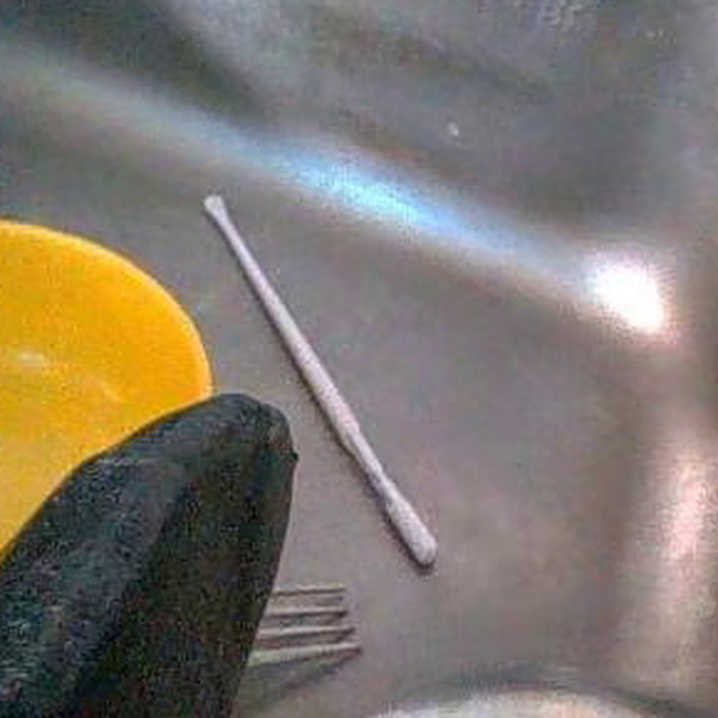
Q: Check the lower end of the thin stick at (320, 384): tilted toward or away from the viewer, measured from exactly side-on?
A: toward the viewer
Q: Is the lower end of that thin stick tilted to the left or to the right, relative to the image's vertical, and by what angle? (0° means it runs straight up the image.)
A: to the right by 31°
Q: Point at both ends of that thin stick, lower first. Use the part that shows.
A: (429, 565) and (208, 197)
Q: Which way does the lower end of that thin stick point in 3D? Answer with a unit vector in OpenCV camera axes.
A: x=0.46, y=0.74, z=-0.50
